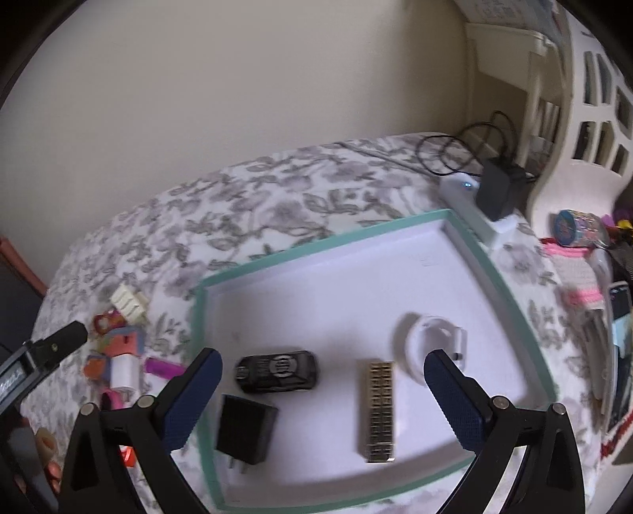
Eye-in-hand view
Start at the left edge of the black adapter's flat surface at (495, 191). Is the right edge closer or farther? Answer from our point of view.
Closer
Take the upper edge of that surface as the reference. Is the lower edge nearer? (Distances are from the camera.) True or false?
False
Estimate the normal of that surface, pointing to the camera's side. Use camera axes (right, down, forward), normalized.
(-0.91, 0.40, -0.08)
